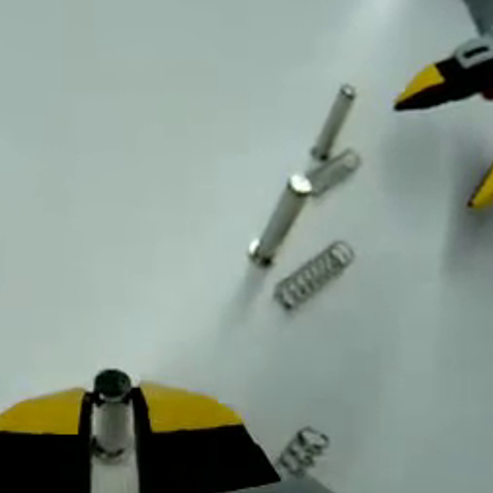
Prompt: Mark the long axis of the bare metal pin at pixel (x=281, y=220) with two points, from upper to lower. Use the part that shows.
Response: (x=305, y=177) and (x=256, y=262)

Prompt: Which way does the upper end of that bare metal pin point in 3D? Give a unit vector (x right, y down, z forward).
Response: [0.31, -0.56, -0.77]

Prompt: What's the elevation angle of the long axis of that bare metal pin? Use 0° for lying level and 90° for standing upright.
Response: 88°

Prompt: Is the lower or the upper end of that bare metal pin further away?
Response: Lower

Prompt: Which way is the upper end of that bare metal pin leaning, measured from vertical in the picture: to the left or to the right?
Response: Right

